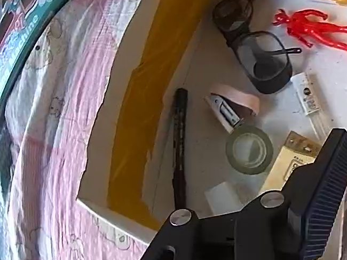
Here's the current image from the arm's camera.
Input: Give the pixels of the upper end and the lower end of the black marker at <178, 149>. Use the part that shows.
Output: <181, 88> and <181, 209>
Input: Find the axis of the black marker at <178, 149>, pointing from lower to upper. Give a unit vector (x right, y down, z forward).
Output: [0.07, -0.96, 0.28]
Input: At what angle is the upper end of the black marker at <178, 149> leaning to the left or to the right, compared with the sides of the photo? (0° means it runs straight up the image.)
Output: 0°
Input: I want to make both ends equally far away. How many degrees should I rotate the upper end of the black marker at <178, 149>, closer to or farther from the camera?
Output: Turn it closer to the camera by 14°
